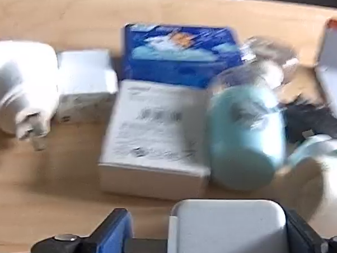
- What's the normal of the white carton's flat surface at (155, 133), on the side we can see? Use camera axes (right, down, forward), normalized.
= x=0.07, y=-0.73, z=-0.68
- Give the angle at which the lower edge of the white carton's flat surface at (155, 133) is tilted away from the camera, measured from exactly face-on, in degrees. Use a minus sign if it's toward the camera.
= -46
